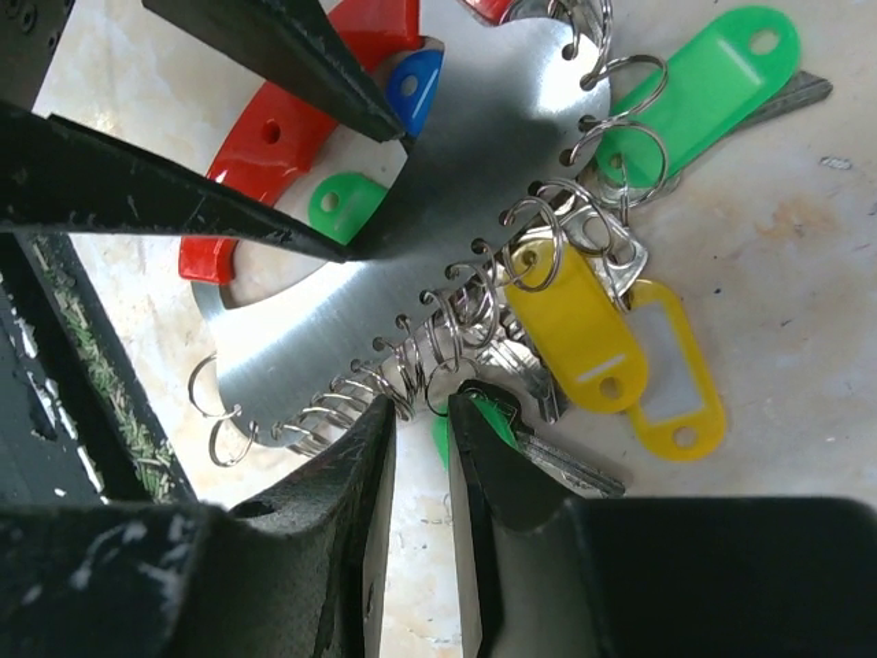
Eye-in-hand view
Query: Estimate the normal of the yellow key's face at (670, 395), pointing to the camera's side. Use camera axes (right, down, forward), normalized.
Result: [-0.36, 0.12, -0.93]
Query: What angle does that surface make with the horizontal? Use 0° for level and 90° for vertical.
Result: 2 degrees
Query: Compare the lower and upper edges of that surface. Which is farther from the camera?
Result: lower
